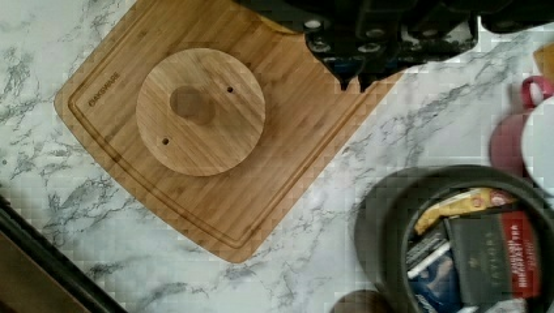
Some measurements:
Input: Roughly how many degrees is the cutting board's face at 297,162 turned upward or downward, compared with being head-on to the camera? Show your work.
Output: Normal (right, down, forward): [-0.02, -0.05, -1.00]
Result: upward by 2°
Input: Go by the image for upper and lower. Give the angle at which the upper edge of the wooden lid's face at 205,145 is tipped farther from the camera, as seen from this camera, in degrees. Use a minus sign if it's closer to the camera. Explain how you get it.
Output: Normal (right, down, forward): [-0.03, -0.04, -1.00]
Result: 4
